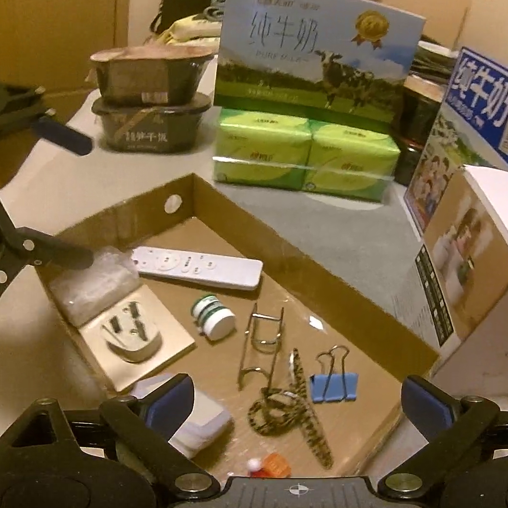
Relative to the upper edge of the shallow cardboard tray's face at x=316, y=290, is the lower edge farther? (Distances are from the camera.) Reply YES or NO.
YES
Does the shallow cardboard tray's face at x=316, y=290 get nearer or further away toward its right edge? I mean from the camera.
Nearer.
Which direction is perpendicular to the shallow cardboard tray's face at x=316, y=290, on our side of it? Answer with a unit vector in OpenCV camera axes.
x=-0.72, y=0.42, z=-0.55
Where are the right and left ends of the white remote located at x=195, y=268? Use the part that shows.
x=260, y=278 and x=130, y=258
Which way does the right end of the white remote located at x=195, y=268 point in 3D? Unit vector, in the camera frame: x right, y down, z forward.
x=0.98, y=0.15, z=-0.14
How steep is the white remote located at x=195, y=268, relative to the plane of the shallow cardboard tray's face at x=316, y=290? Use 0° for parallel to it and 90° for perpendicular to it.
35°.
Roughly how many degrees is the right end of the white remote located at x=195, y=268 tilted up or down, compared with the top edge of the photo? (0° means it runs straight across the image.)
Down by 9°.
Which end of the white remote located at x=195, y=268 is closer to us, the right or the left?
Right.
